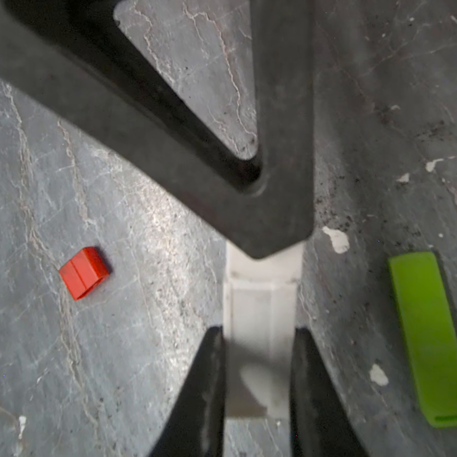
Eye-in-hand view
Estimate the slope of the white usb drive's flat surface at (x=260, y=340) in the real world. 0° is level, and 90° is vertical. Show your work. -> Normal (right, down, forward): x=-0.05, y=0.34, z=-0.94
Up: x=-0.24, y=0.04, z=-0.97
Result: 21 degrees.
